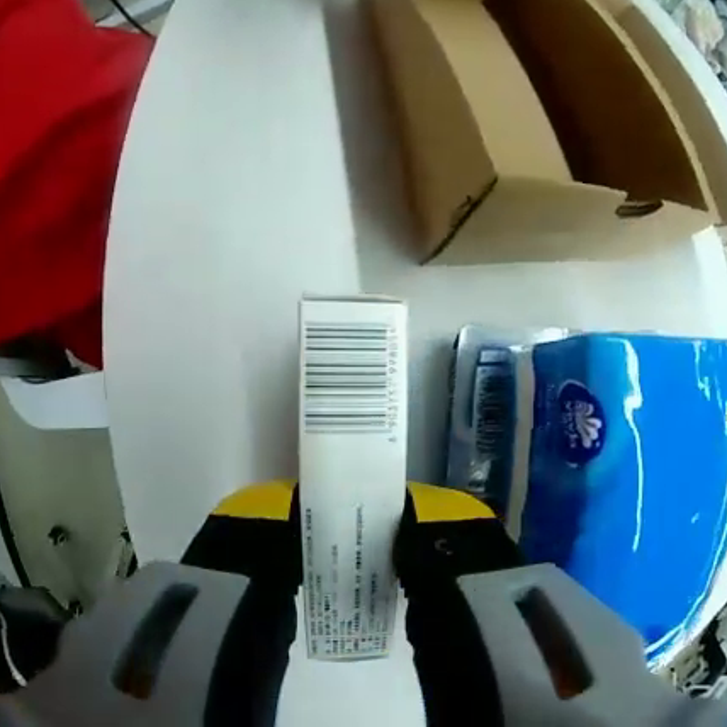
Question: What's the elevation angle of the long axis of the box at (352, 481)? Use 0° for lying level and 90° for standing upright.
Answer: 1 deg

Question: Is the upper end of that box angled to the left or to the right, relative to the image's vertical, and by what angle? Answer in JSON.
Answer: {"direction": "right", "degrees": 1}

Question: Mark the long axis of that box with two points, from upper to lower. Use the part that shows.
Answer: (354, 296) and (347, 660)

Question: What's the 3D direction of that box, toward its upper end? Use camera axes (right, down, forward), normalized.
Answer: [0.01, -1.00, 0.02]

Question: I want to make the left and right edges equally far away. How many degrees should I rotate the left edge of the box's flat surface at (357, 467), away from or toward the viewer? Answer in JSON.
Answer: {"turn": "away", "degrees": 5}

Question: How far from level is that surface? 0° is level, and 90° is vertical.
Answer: 1 deg

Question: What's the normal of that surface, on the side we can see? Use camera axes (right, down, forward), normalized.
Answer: [0.11, -0.02, -0.99]

